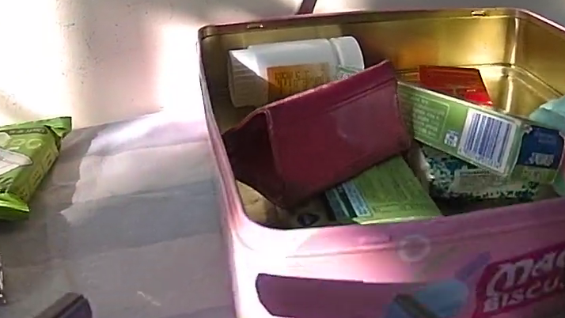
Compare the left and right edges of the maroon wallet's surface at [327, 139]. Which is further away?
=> the right edge
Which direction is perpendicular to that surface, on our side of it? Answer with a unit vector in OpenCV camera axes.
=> [0.62, 0.10, -0.78]
